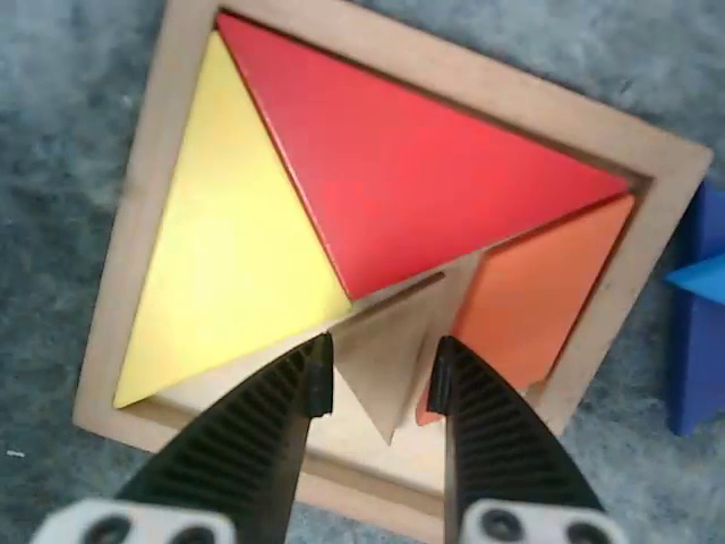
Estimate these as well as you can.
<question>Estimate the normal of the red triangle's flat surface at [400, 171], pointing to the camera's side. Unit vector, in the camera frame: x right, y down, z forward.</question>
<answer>[-0.06, 0.26, -0.96]</answer>
